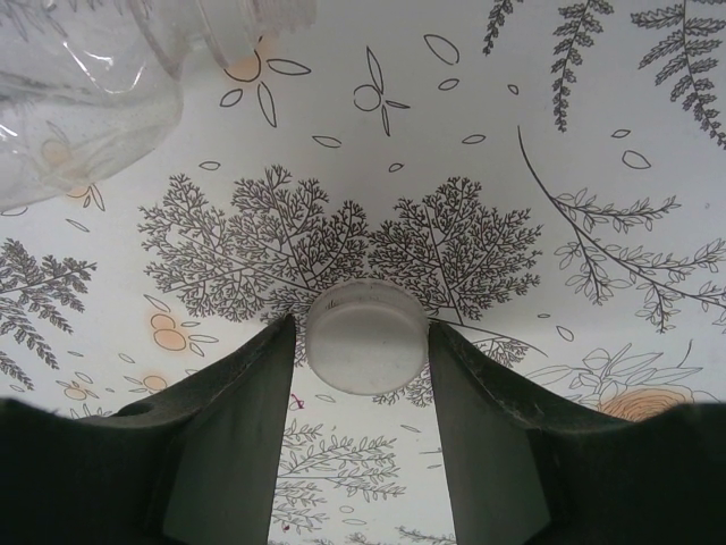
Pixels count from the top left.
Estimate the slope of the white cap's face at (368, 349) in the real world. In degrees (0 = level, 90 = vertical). 3°
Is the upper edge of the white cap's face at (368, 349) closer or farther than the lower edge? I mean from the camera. Closer
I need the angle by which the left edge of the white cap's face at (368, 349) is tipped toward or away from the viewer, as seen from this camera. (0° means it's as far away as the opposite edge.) 0°
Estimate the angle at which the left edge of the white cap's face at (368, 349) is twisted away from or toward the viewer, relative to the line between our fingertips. 0°
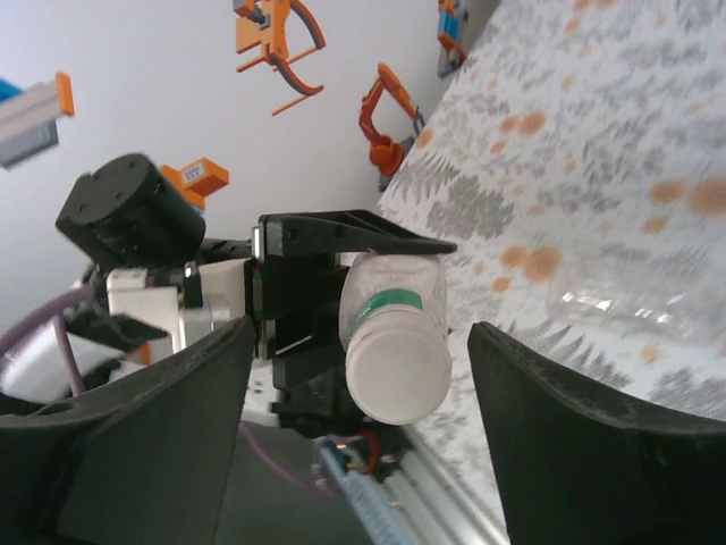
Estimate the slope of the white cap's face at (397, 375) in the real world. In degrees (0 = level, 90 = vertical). 56°
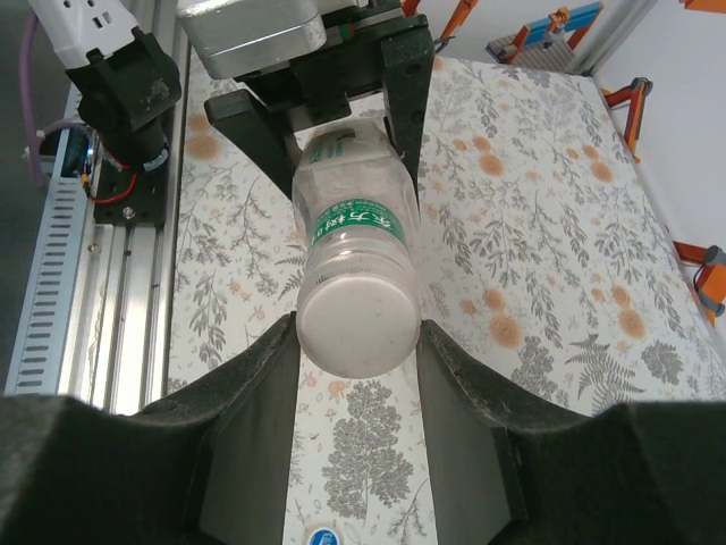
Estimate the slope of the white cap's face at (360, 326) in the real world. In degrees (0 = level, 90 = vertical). 51°
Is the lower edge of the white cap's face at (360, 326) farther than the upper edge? Yes
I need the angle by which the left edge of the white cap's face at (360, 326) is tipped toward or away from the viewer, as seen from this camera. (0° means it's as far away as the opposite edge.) 0°
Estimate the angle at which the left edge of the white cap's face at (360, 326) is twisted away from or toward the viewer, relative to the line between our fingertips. Toward the viewer by 1°
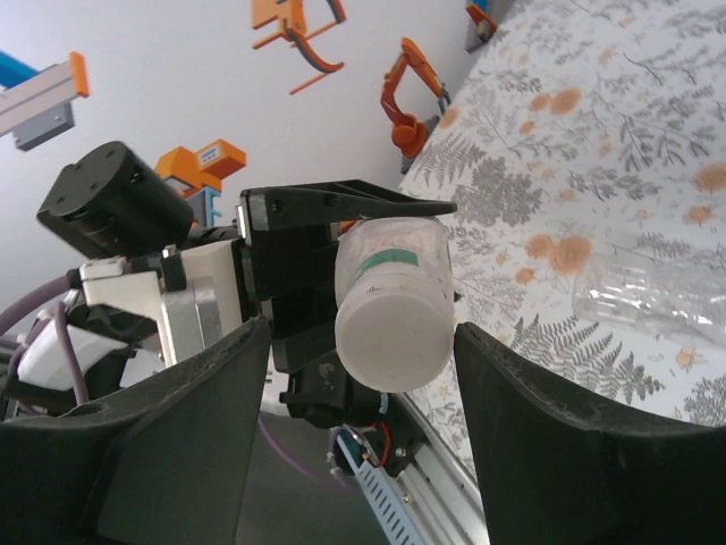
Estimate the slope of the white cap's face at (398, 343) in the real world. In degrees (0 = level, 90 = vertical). 60°
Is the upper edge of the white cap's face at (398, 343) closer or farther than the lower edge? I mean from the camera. Closer
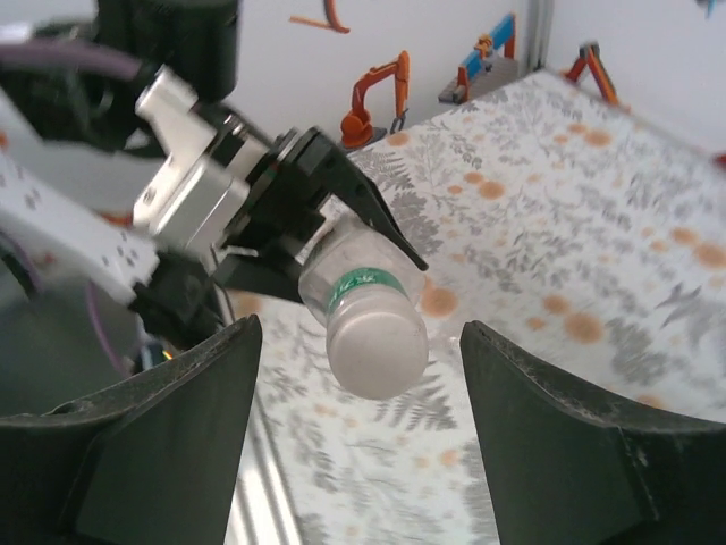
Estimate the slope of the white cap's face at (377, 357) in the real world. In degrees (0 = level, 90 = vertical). 55°
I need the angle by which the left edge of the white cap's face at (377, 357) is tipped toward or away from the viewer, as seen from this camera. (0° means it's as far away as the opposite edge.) Toward the viewer by 6°
